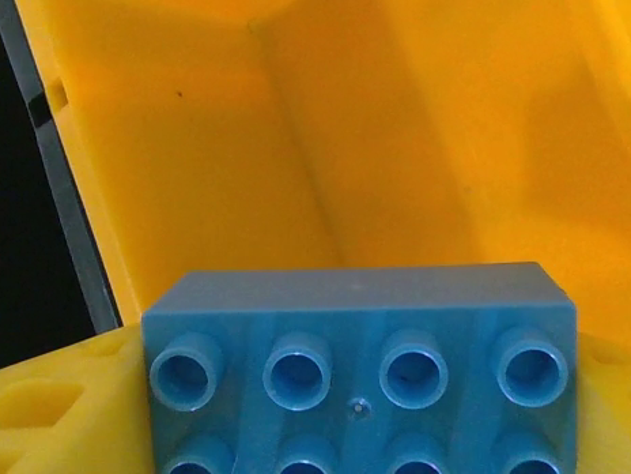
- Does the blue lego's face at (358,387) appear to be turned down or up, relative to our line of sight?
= Down
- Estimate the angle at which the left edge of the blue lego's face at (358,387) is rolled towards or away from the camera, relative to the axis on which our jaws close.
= 2° away from the camera
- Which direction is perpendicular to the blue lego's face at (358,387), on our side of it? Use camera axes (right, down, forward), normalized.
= (-0.13, 0.23, -0.97)
